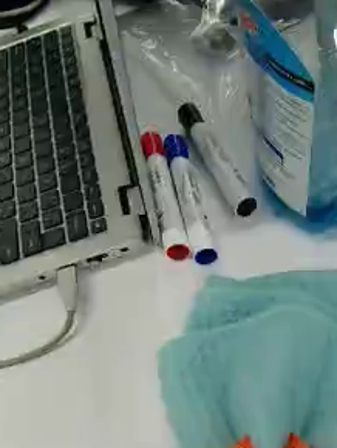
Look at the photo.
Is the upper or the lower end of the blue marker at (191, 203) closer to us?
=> Lower.
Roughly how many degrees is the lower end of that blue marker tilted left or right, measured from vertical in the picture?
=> Right by 15 degrees.
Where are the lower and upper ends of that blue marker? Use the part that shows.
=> (207, 264) and (172, 134)
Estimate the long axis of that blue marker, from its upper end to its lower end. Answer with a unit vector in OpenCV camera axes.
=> x=0.14, y=0.70, z=-0.71
